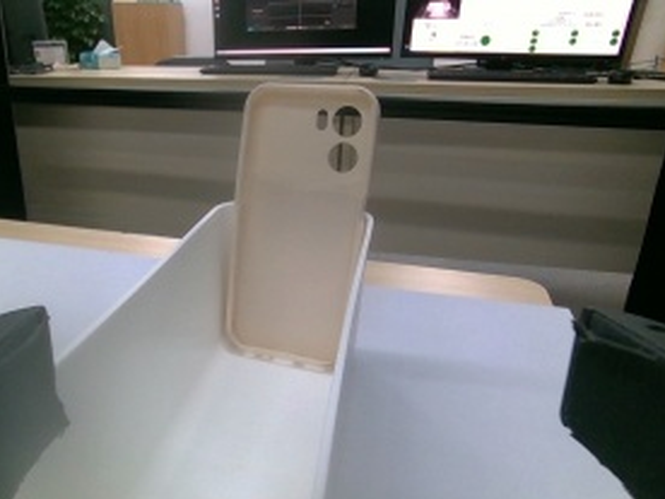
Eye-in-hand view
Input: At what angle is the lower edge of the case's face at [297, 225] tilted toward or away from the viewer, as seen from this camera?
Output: 2° away from the viewer
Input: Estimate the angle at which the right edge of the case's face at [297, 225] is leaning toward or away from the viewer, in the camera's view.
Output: 12° toward the viewer
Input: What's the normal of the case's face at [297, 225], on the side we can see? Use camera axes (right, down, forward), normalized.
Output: (-0.15, 0.07, -0.99)
